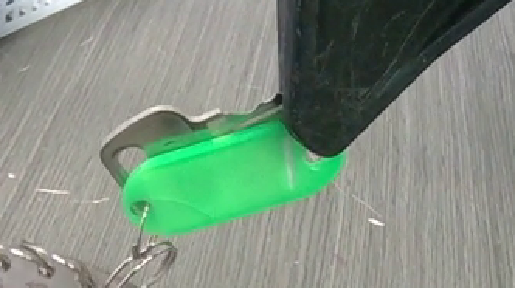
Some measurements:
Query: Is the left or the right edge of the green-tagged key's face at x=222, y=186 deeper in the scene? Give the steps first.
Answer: Normal (right, down, forward): [0.22, 0.43, -0.88]
Result: right
